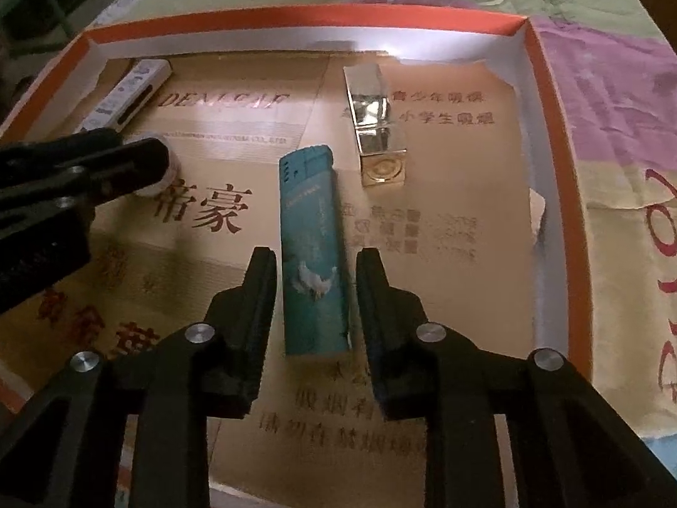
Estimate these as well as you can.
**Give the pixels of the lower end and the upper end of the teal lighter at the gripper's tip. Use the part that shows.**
(319, 357) and (307, 146)

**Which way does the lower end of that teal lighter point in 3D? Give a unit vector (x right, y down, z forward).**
[0.08, 0.93, -0.36]

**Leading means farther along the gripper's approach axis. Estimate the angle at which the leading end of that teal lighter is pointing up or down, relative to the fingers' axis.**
40 degrees up

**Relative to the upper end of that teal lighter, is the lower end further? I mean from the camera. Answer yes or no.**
no

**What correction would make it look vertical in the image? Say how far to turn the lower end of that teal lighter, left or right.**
turn it 3 degrees left

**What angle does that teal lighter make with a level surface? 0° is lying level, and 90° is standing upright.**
4 degrees

